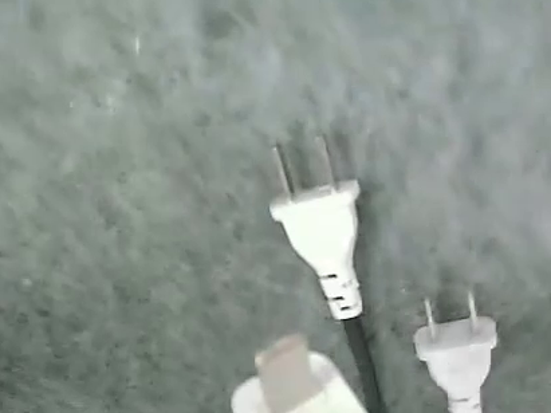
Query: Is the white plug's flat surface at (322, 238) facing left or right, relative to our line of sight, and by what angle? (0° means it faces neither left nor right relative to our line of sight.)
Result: 3° left
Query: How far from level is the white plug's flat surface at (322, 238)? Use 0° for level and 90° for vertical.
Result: 2°
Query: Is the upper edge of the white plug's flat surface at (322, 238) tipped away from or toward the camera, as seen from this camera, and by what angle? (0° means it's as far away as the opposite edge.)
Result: 21° toward the camera
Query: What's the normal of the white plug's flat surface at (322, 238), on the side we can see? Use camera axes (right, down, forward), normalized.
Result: x=-0.11, y=0.32, z=-0.94
